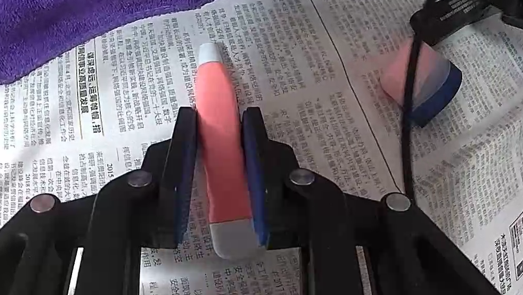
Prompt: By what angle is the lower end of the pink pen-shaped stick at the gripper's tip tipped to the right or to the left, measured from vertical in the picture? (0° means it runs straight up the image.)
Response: to the right by 7°

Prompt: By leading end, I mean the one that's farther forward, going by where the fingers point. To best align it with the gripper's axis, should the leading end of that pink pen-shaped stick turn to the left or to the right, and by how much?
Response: turn it to the right by 7°

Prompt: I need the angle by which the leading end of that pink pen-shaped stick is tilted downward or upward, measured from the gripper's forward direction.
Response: upward by 36°

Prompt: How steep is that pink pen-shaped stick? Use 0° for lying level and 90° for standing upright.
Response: 4°

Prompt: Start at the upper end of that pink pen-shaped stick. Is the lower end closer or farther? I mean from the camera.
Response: closer

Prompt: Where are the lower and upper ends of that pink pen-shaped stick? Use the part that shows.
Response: (235, 259) and (210, 42)

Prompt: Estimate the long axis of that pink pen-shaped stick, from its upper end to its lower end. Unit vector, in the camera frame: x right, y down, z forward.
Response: x=0.17, y=0.94, z=-0.30

